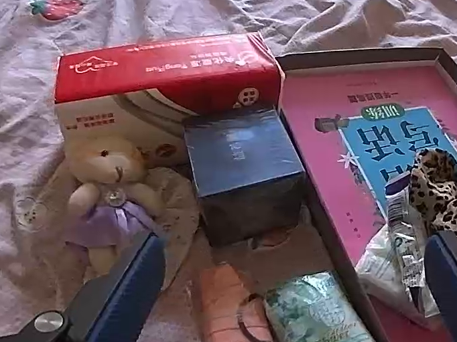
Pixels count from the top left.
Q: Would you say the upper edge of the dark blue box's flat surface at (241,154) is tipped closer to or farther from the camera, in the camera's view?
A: Farther
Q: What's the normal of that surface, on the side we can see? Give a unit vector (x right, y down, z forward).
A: [-0.06, -0.60, -0.80]
